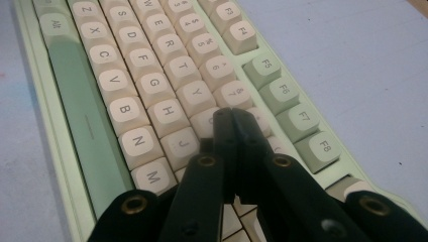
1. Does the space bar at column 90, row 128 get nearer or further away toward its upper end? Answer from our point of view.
further away
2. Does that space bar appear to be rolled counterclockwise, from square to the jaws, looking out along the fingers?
yes
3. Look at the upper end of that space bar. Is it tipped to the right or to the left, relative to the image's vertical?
left
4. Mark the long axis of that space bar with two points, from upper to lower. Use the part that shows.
column 62, row 39 and column 116, row 209
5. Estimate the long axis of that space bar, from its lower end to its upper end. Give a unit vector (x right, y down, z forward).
(-0.46, -0.83, 0.32)
